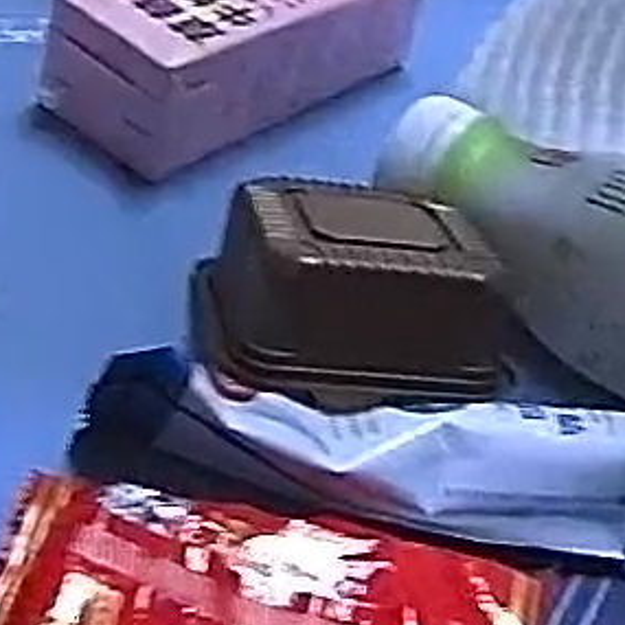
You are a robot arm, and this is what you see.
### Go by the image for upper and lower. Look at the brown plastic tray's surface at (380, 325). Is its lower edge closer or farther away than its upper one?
Farther away

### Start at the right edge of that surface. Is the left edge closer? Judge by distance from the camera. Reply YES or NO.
YES

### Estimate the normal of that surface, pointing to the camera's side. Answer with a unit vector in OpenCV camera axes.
x=0.17, y=0.19, z=-0.97

